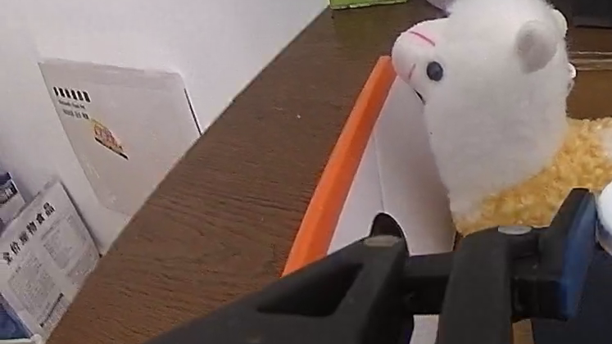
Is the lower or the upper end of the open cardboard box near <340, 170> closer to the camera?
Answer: The lower end.
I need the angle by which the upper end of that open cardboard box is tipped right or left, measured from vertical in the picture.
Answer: 23° right.
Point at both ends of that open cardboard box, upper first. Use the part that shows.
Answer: <390, 58> and <295, 284>
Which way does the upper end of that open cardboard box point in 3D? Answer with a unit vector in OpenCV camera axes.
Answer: [0.33, -0.64, 0.69]
